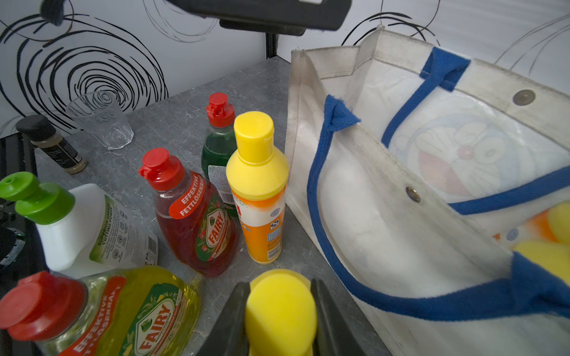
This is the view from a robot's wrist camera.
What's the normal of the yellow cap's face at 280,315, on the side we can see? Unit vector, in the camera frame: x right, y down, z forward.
[0.04, -0.66, -0.75]
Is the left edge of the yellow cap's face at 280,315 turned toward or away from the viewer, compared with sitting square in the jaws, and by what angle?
1° toward
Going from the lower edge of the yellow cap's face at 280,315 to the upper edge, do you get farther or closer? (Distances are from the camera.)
Farther
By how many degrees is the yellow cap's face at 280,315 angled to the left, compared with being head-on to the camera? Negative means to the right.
-1
